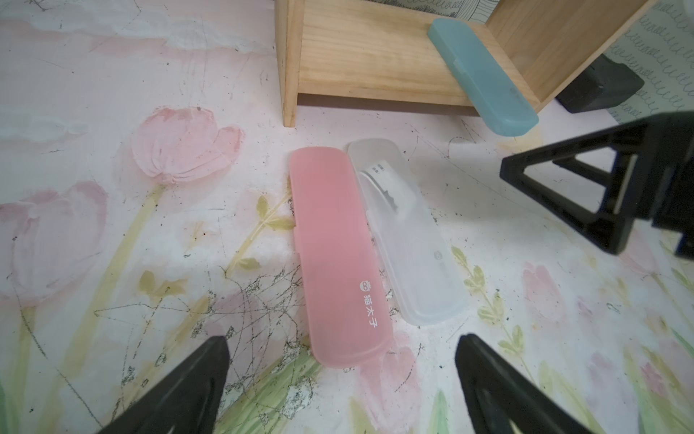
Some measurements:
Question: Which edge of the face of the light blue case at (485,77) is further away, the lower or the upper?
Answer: upper

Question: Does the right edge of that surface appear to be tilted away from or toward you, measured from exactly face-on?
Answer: away

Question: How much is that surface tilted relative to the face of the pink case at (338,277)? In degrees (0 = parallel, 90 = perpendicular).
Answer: 2°

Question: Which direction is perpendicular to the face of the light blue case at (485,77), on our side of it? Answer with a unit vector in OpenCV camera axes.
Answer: [0.22, -0.45, -0.87]

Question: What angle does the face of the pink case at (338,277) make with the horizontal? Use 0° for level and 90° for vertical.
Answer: 3°

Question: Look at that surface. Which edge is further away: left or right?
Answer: right

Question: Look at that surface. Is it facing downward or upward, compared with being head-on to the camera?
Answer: up

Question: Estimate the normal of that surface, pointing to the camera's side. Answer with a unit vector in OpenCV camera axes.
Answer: [0.19, -0.46, -0.87]

